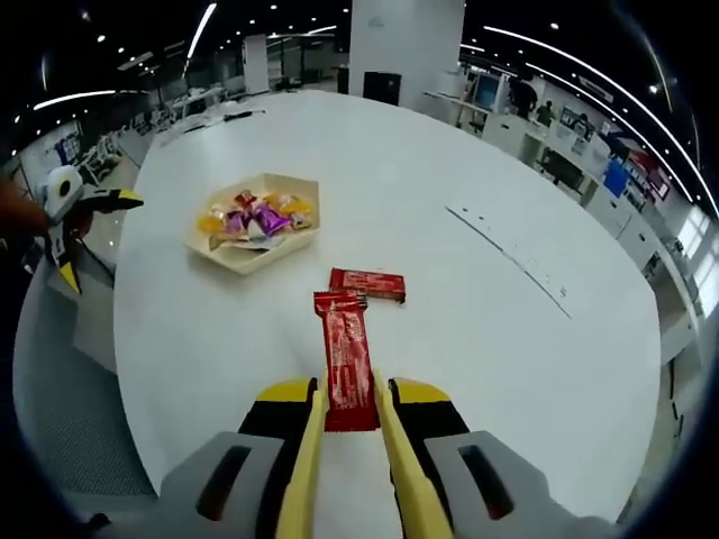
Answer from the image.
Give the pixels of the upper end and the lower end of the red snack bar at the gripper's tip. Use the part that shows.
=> (339, 289) and (358, 432)
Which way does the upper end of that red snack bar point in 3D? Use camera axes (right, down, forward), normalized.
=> [-0.14, -0.72, 0.68]
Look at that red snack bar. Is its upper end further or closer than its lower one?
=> Further.
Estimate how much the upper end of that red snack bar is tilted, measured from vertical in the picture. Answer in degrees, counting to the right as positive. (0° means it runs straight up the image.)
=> -7
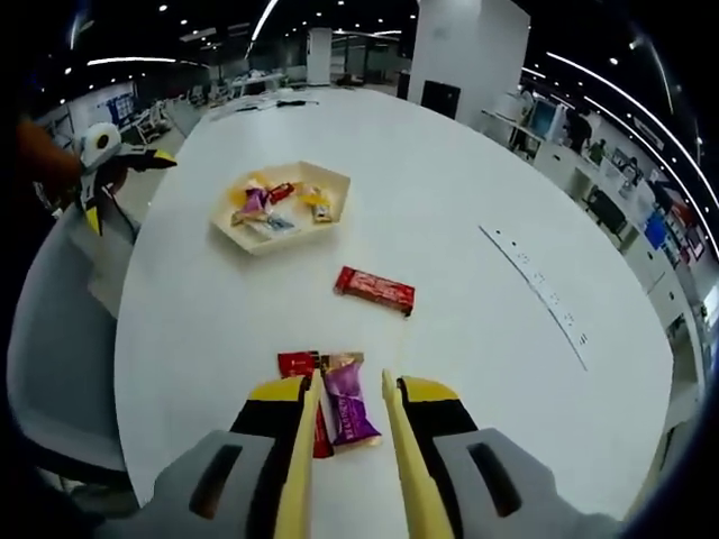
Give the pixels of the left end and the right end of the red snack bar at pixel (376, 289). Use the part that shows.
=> (337, 276) and (414, 301)
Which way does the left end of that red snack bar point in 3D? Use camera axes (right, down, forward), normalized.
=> [-0.93, -0.29, 0.20]
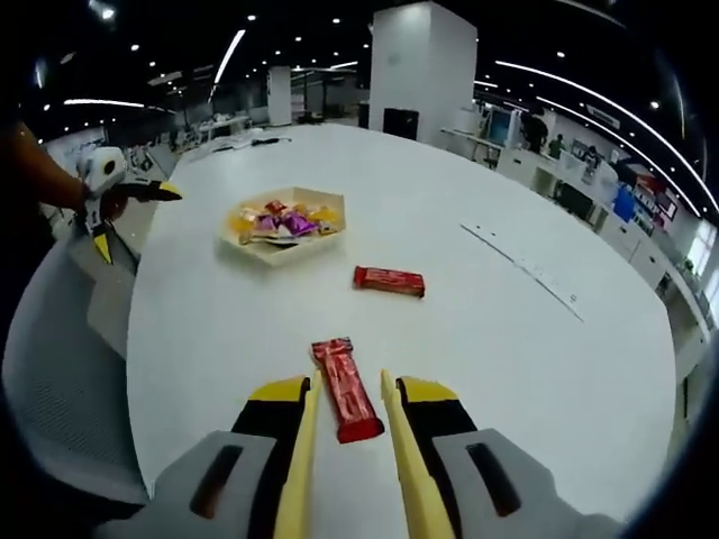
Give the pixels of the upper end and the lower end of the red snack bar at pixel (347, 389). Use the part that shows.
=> (331, 338) and (364, 439)
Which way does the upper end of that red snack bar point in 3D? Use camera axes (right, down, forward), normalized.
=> [-0.31, -0.65, 0.70]
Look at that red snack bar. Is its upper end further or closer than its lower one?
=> Further.
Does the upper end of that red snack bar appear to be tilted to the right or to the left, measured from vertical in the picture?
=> Left.
